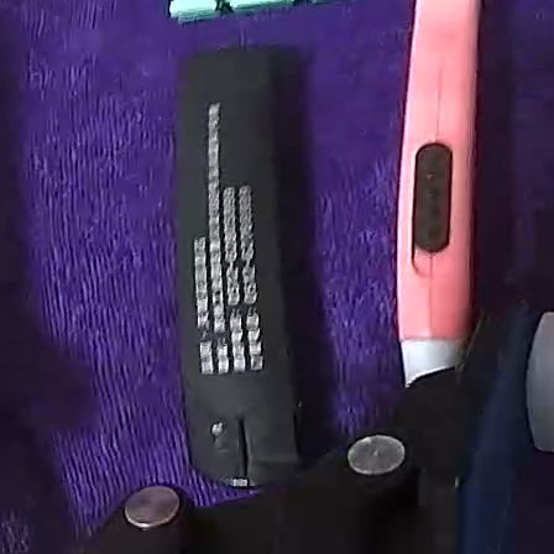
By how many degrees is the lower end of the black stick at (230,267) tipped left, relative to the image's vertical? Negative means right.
-3
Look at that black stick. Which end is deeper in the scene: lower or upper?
the upper end
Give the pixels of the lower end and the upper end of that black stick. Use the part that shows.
(252,486) and (232,46)
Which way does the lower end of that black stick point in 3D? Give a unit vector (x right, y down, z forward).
x=0.05, y=0.97, z=-0.26
